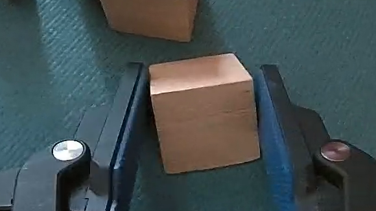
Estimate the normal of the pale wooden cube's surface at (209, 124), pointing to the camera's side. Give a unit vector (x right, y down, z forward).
(0.08, 0.35, -0.93)
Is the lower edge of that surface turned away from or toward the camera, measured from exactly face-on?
away
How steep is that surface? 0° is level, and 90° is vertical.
41 deg
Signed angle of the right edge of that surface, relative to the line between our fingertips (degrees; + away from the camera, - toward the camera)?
6
